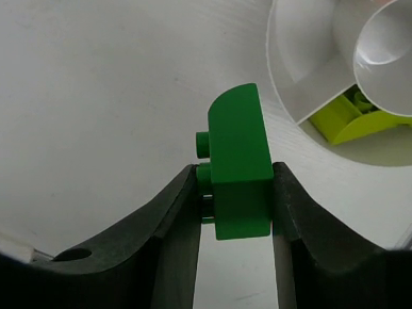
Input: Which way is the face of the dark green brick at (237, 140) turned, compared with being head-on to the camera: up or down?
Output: up
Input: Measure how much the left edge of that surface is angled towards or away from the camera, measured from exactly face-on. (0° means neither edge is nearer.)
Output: 1 degree away from the camera
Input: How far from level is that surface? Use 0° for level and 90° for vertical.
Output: 64 degrees
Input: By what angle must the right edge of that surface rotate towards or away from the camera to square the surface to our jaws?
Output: turn it 2 degrees towards the camera
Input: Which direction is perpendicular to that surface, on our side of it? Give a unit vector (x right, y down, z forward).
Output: [-0.07, -0.59, -0.80]
